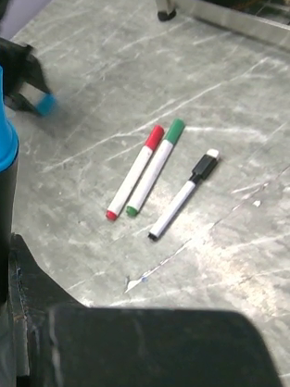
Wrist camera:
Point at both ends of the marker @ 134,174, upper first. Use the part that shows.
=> 160,126 and 109,219
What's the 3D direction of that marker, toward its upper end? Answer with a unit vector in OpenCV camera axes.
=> (0.43, -0.85, 0.31)
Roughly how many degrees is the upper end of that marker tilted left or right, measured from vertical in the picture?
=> right by 29 deg
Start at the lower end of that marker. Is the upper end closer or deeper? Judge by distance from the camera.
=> deeper
